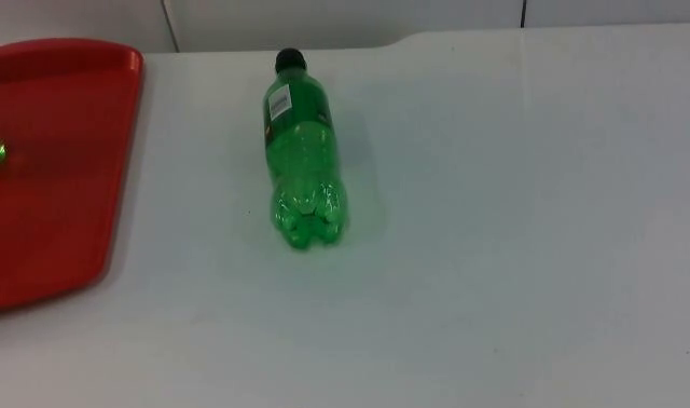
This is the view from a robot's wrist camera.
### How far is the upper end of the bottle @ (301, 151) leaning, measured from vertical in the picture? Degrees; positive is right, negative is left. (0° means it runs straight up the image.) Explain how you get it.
Ends: upper (285, 49); lower (316, 246)
Result: -9

